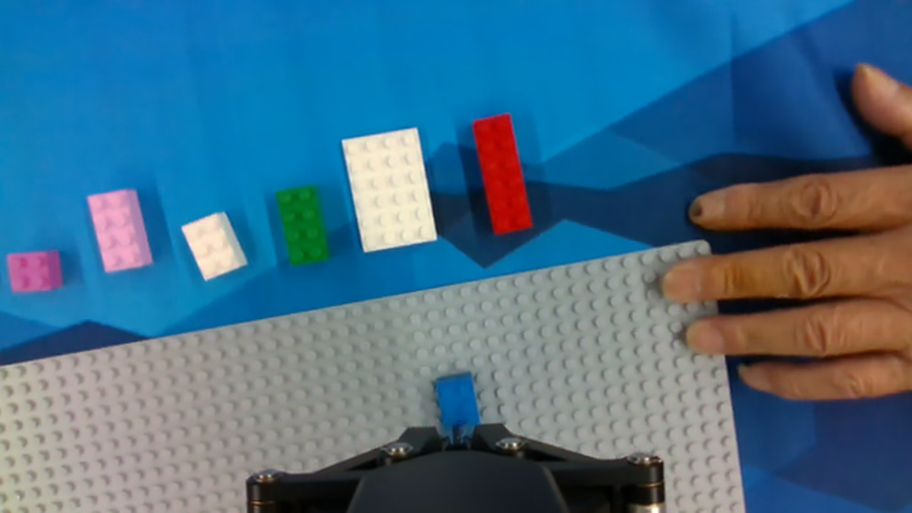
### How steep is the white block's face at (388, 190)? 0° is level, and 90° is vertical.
5°.

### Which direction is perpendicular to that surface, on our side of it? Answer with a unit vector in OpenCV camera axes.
(0.04, 0.18, -0.98)

